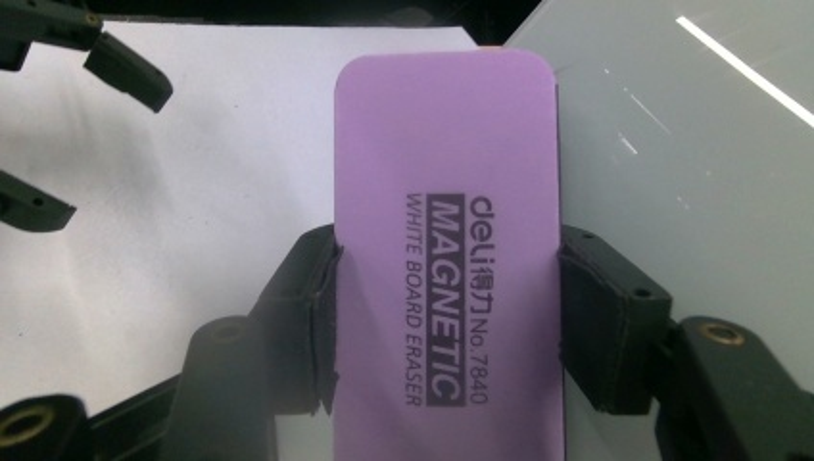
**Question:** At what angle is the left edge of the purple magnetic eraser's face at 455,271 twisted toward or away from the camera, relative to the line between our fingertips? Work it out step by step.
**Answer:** Normal (right, down, forward): (-0.09, -0.04, -1.00)
Line between the fingertips: (1.00, 0.01, 0.01)
Result: away by 6 deg

